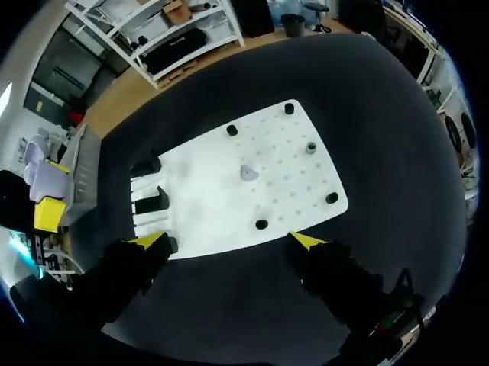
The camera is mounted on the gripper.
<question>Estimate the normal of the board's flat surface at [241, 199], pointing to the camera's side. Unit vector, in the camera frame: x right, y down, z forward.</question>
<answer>[-0.24, -0.22, -0.95]</answer>
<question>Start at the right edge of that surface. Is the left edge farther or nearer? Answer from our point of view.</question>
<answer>Farther.</answer>
